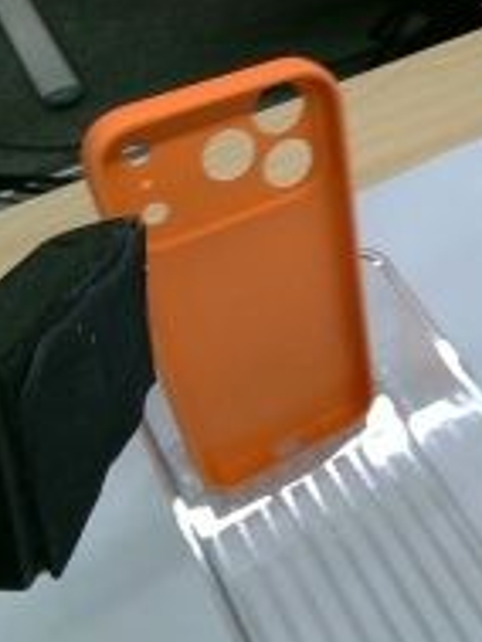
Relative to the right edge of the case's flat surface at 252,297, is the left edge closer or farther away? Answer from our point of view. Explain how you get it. Normal (right, down, forward): (0.38, 0.53, -0.76)
Result: closer
